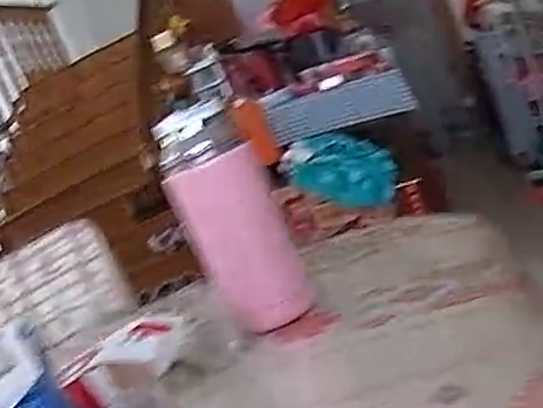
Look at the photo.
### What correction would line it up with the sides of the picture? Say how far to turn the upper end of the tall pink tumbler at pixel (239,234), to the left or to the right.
turn it right by 22°

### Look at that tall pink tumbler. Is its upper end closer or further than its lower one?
closer

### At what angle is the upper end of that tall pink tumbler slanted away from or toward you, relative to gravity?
away by 1°

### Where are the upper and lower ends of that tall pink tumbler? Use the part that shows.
(201,141) and (276,328)

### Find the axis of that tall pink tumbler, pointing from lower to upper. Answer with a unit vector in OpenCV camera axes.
x=-0.34, y=-0.93, z=-0.15

